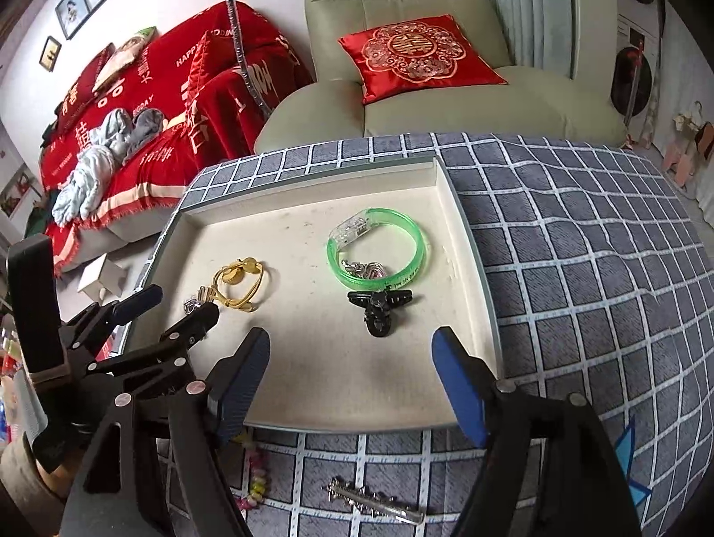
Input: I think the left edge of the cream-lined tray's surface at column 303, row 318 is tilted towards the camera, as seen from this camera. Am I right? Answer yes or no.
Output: No
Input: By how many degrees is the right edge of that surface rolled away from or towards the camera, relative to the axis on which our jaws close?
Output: 12° towards
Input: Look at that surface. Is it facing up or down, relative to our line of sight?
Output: Up
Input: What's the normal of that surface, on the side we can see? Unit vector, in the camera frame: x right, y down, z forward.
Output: (-0.19, -0.54, -0.82)
